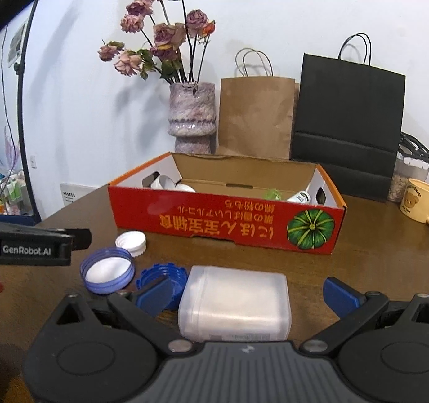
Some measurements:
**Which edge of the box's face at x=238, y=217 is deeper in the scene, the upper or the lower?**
the lower edge

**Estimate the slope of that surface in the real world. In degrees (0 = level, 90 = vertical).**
87°

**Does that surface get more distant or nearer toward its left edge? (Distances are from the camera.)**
more distant

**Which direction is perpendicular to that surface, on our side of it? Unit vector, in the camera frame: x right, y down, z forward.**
(-0.25, 0.44, -0.86)

